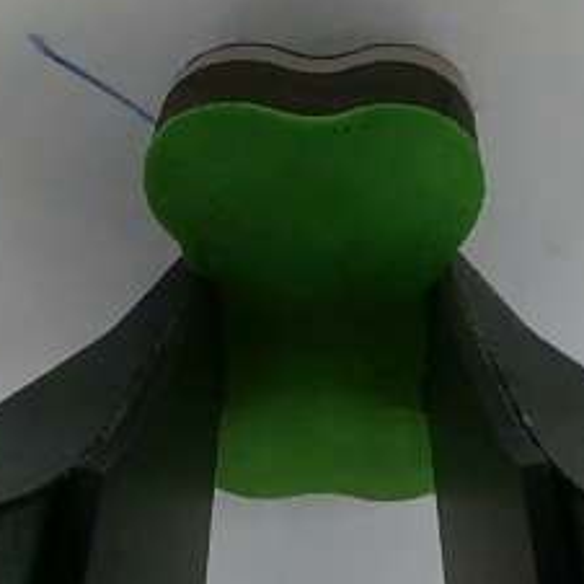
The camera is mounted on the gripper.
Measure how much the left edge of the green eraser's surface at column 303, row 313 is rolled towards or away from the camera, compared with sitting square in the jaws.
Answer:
Towards by 3 degrees.
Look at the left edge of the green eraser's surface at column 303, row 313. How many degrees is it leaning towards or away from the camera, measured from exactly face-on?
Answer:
Towards by 2 degrees.
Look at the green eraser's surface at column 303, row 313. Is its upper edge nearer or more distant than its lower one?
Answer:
Nearer.
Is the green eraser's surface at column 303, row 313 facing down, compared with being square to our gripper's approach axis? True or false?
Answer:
False.
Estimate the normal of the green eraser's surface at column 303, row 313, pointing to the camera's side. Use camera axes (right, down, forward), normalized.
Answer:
x=0.01, y=0.61, z=-0.79
